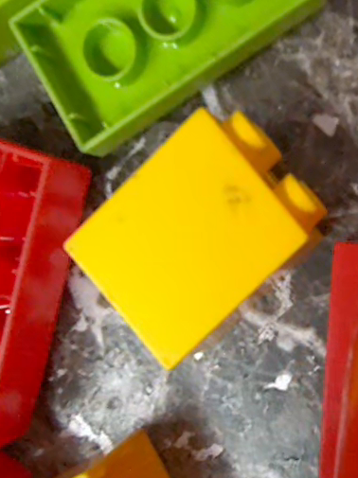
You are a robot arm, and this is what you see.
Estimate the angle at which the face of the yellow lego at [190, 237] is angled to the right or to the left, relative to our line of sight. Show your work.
Normal (right, down, forward): (-0.32, 0.01, -0.95)
Result: to the left by 18 deg
